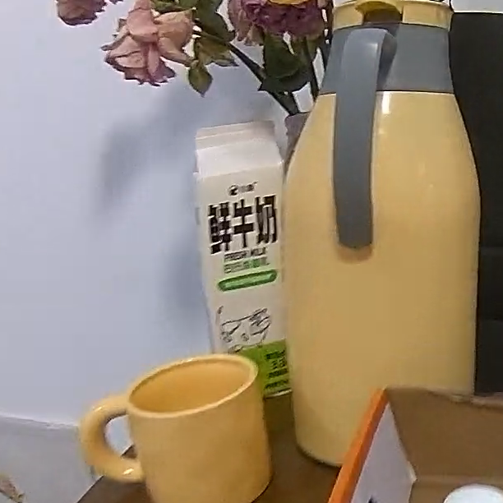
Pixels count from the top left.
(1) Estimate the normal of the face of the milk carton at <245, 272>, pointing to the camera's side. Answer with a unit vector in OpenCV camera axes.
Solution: (0.10, 0.17, -0.98)
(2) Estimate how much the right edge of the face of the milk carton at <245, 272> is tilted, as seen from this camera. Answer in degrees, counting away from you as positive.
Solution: 6
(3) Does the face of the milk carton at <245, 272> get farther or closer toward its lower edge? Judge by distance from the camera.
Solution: Farther
